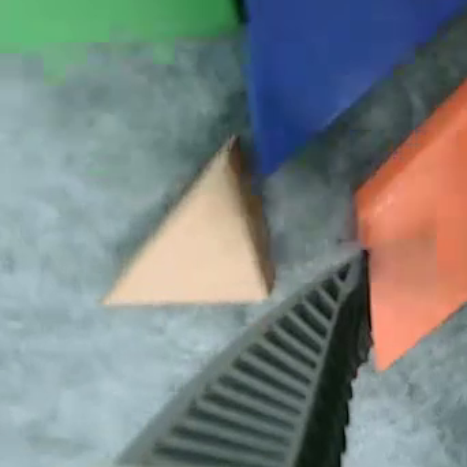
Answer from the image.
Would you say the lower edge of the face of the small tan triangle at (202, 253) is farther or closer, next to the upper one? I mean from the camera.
farther

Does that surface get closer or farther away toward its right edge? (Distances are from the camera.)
closer

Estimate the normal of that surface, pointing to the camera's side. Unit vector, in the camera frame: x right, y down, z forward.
[-0.24, 0.55, -0.80]

